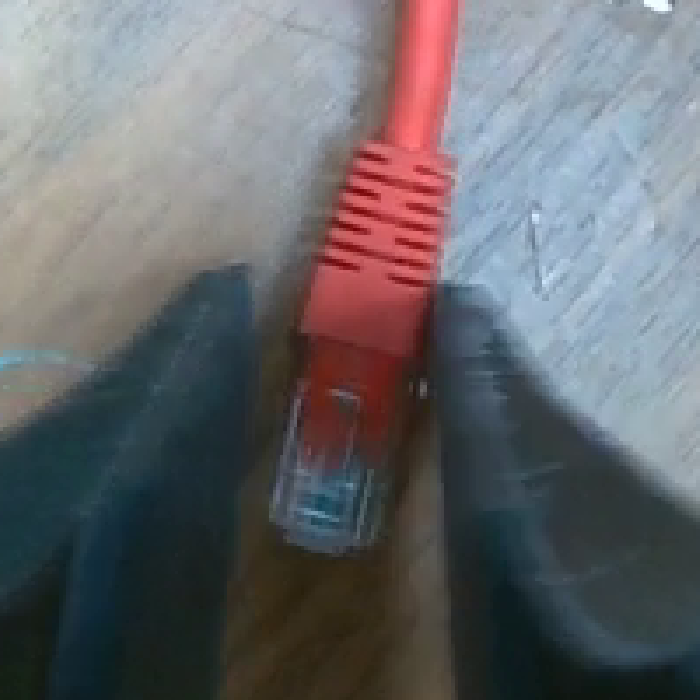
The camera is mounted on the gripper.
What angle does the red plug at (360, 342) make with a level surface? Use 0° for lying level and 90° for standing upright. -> 7 deg
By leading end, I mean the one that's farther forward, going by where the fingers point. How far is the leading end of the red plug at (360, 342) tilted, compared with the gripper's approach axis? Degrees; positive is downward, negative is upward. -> -43
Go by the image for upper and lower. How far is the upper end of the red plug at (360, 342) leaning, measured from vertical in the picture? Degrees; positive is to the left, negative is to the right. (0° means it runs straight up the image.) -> -11
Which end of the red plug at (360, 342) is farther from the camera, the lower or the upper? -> the lower end
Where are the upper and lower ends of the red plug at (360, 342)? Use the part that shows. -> (400, 144) and (319, 551)
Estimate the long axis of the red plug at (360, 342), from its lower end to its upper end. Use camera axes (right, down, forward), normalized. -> (0.19, -0.96, -0.21)
